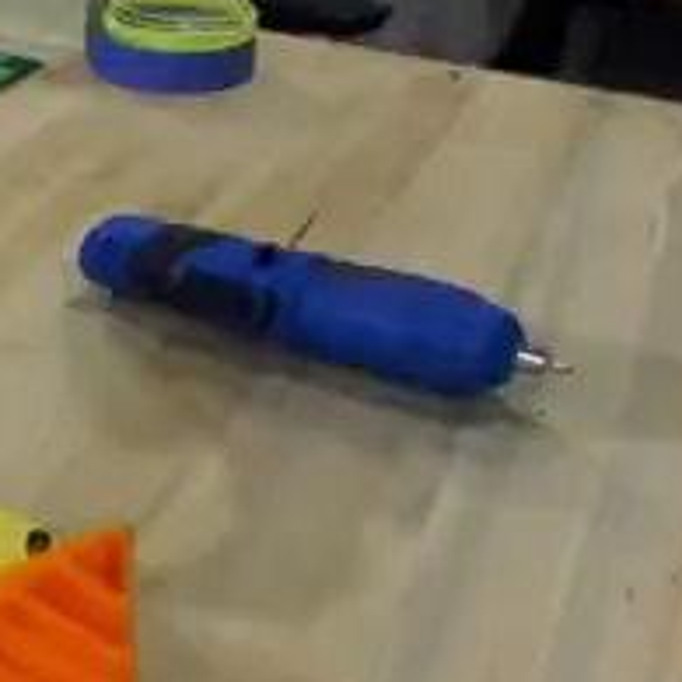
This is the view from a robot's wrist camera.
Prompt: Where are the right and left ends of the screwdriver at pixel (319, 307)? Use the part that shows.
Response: (567, 372) and (81, 244)

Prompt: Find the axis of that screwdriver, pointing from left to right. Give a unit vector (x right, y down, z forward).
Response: [0.92, 0.26, -0.29]

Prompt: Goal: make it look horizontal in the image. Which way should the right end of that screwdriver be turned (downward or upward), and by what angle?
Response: turn it 15 degrees up

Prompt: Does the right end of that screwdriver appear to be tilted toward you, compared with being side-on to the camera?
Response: yes

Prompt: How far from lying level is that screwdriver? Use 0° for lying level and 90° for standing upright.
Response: 2 degrees

